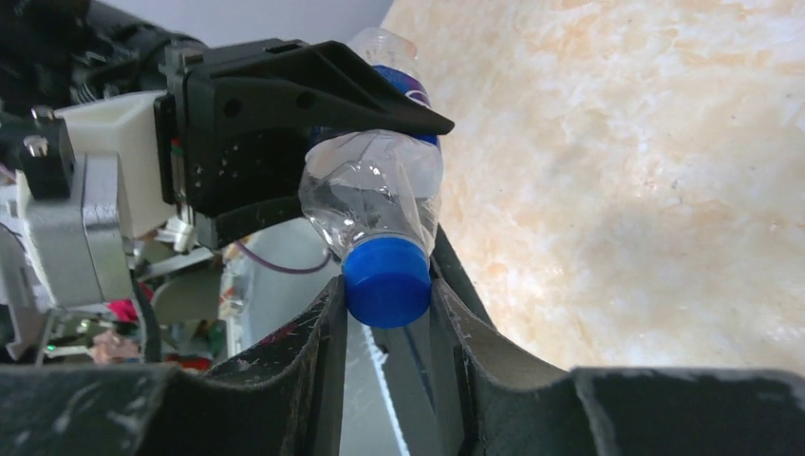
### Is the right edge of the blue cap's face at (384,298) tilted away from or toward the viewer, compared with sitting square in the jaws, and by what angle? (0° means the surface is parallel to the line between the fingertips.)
4° away

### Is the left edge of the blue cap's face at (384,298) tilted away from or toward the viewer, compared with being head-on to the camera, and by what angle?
3° toward

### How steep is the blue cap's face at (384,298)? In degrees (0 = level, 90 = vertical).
69°

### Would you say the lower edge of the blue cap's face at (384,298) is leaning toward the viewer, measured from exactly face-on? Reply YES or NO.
NO

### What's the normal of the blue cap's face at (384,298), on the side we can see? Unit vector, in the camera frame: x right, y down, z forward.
[0.08, 0.47, -0.88]

